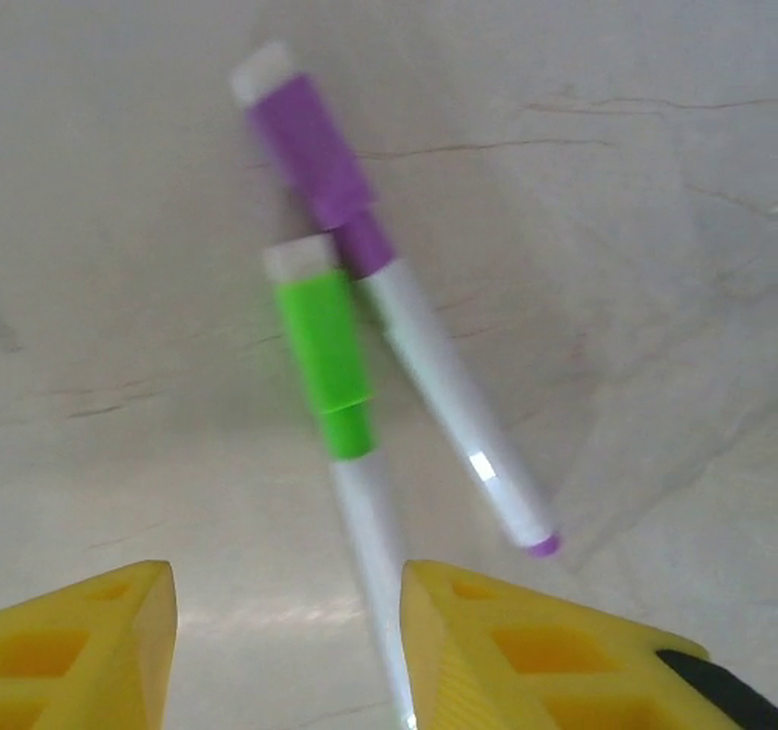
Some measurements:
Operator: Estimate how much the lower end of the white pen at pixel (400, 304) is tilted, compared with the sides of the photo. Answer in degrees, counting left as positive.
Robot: -30
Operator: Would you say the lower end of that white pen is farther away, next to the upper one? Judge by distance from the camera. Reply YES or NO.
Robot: YES
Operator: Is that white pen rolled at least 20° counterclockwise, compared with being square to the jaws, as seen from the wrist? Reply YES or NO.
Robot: YES
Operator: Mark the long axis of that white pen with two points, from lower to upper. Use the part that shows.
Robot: (545, 556) and (253, 54)
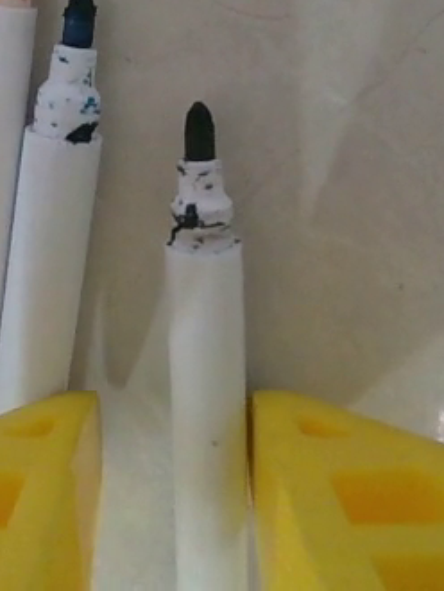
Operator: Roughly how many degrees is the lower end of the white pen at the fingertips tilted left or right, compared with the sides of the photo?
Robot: right by 1°
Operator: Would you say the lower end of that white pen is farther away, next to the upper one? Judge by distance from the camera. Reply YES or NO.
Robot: YES
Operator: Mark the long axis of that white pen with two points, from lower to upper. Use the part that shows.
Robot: (210, 590) and (201, 102)
